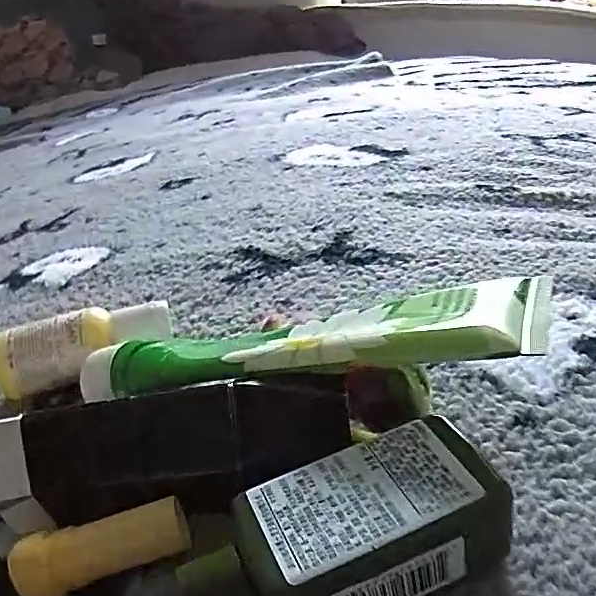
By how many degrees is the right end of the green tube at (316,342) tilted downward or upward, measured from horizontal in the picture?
8 degrees up.
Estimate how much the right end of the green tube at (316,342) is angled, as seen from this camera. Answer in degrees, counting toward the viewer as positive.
30
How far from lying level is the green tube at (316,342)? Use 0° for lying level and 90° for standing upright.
11 degrees.
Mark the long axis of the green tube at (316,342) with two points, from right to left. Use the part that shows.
(554,318) and (80,381)
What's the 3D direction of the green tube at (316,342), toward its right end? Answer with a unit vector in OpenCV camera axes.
(0.88, -0.15, -0.44)
